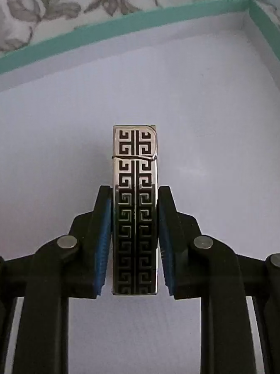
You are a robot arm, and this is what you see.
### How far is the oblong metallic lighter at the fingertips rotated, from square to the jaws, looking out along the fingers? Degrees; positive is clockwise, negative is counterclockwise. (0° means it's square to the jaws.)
1

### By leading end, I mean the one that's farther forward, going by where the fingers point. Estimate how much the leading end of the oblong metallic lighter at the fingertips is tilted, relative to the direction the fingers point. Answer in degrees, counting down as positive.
-60

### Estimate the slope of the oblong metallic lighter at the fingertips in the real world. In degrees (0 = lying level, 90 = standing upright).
8 degrees

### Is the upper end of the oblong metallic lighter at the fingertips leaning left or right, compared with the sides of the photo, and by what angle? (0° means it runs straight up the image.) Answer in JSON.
{"direction": "right", "degrees": 1}

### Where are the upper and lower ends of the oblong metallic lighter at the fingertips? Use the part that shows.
x=134, y=125 and x=132, y=294

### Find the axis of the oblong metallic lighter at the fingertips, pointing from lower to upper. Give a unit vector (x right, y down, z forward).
x=0.01, y=-1.00, z=0.03

